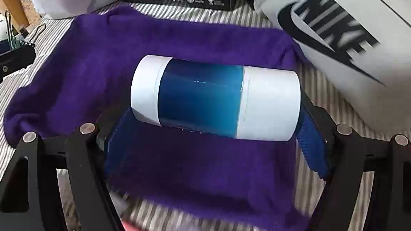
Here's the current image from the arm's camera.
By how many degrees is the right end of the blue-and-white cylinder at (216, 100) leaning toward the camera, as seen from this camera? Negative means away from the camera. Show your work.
Ends: right (301, 110); left (131, 83)
Axis, left to right (right, down, forward): x=0.98, y=0.17, z=-0.08
Result: 3
